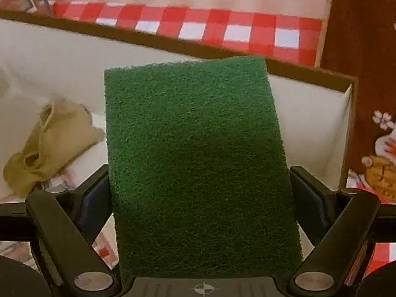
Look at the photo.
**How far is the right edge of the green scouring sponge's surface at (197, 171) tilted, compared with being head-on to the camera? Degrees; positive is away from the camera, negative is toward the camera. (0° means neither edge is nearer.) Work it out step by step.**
Normal (right, down, forward): (0.00, -0.29, -0.96)
Result: 0

